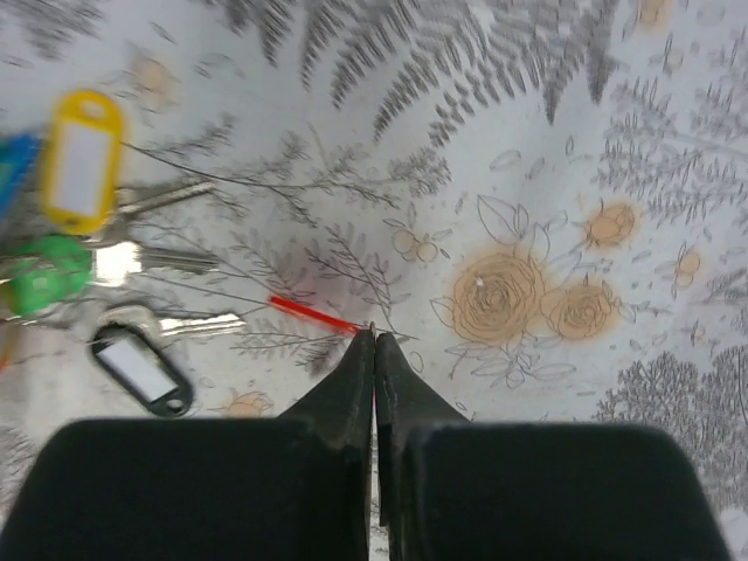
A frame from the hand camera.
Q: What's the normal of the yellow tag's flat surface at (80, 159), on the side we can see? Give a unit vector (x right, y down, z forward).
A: [0.10, 0.28, -0.95]
